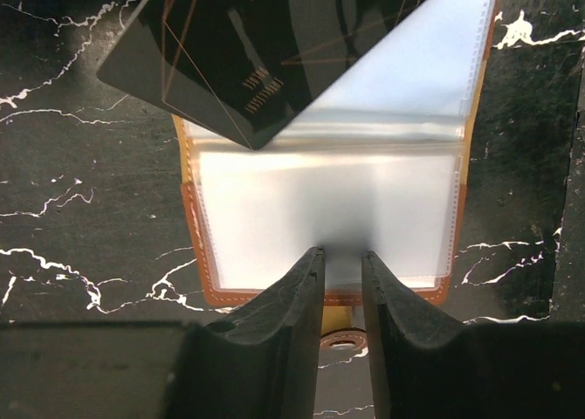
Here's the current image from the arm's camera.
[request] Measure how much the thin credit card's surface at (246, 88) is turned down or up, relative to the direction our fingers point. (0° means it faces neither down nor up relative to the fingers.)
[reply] up by 2°
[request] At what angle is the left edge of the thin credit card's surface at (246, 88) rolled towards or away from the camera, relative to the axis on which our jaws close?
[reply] towards the camera by 19°
